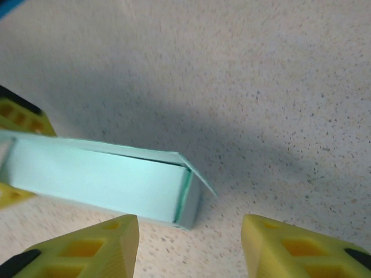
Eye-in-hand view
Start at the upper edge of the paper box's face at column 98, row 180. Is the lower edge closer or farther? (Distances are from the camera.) closer
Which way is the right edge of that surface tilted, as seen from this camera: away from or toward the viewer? toward
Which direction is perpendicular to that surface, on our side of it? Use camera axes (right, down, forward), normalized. [-0.13, -0.35, -0.93]
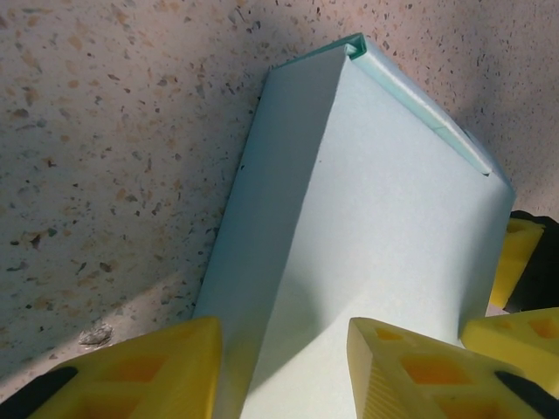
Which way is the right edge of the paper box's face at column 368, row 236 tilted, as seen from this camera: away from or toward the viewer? away
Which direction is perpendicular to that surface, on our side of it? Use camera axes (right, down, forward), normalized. [0.60, 0.13, -0.79]
